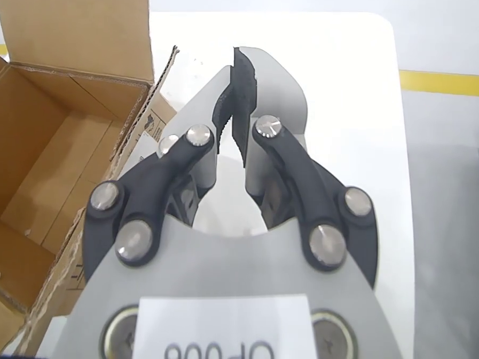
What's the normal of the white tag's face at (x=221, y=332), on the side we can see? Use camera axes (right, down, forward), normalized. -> [0.03, -0.61, -0.79]
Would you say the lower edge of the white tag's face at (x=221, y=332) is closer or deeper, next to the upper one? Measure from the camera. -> Closer
